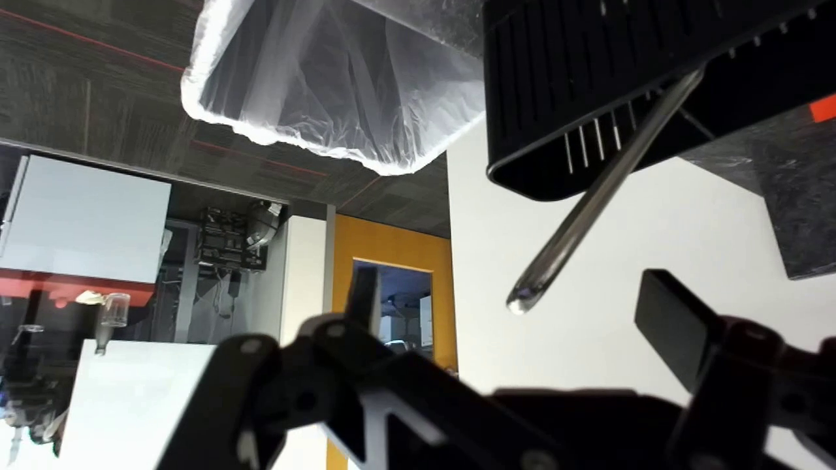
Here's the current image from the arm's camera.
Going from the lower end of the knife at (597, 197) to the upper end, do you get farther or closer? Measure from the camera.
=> Farther
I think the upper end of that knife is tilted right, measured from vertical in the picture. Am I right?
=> Yes
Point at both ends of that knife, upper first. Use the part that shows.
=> (699, 63) and (511, 311)
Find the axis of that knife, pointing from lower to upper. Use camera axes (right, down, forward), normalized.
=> [0.62, -0.77, 0.11]
